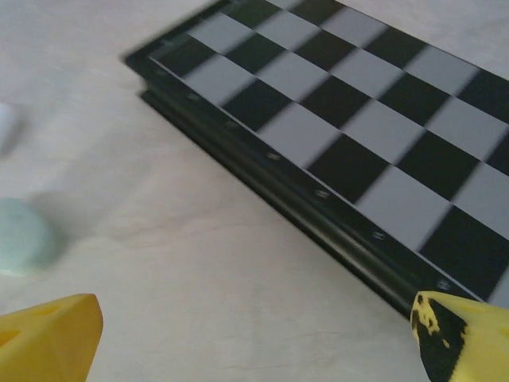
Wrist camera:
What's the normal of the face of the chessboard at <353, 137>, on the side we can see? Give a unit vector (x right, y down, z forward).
[-0.03, -0.48, -0.88]

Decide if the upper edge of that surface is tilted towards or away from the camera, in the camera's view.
Away from the camera

